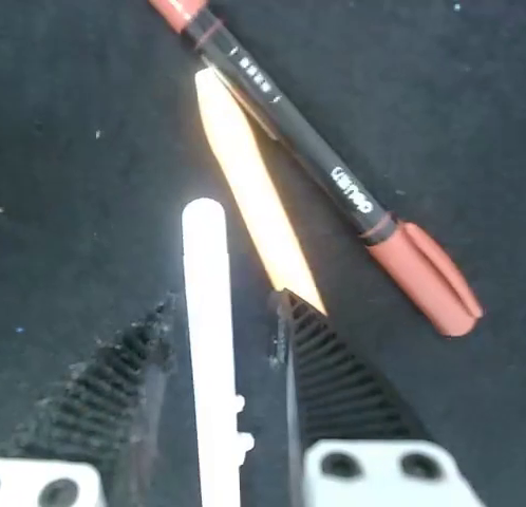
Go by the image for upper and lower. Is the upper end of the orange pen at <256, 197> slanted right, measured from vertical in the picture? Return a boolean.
False

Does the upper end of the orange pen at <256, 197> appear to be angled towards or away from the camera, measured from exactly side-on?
Towards the camera.

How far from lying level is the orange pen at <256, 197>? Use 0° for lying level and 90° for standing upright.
1 degree.

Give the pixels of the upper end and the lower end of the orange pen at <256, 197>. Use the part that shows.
<200, 70> and <309, 318>

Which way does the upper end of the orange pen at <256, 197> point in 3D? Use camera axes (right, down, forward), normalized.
[-0.39, -0.87, -0.30]

